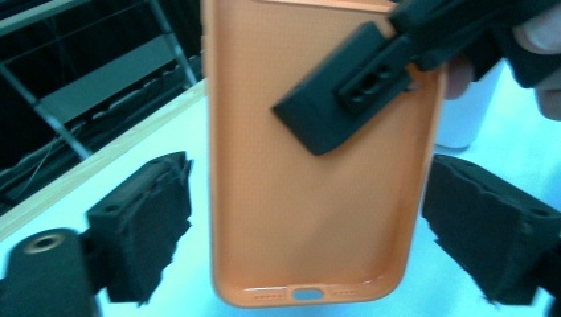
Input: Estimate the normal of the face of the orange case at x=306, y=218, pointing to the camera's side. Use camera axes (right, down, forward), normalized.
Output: (0.04, 0.09, -0.99)
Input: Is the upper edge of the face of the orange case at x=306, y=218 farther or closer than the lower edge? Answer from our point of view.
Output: Closer.
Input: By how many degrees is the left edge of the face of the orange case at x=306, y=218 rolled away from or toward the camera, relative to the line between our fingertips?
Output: Toward the camera by 2 degrees.
